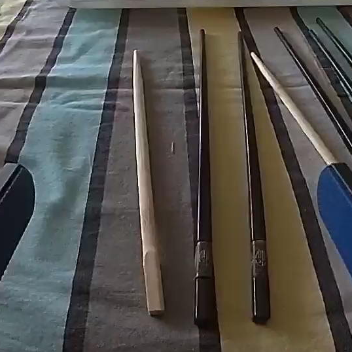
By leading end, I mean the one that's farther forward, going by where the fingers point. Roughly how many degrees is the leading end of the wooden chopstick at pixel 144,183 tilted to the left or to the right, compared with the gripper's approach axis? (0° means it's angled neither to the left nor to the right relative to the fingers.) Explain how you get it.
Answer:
Ends: upper 136,50; lower 156,315
Axis, lower to upper (right, down, forward): (-0.11, -0.74, 0.67)
Fingers: (-0.01, -0.53, 0.85)
Result: 6 degrees left
